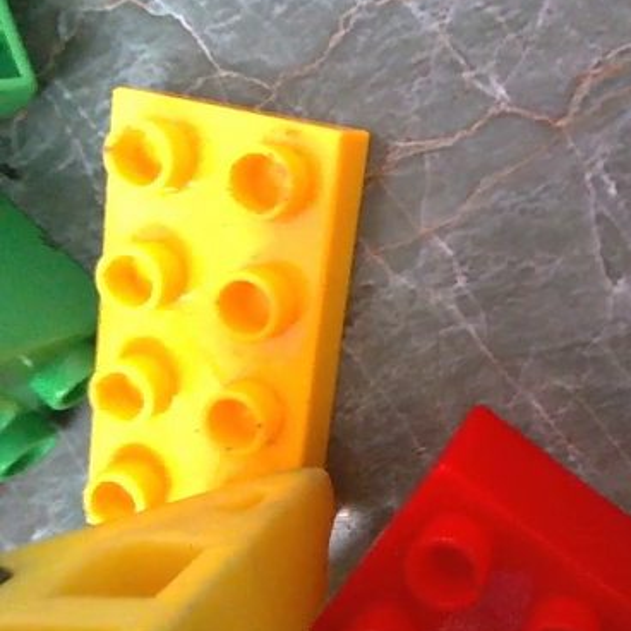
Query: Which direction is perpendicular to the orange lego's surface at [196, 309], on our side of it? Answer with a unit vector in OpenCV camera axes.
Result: x=-0.45, y=0.24, z=-0.86
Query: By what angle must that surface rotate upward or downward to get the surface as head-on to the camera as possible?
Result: turn it upward by 16 deg
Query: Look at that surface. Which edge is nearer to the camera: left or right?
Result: the right edge
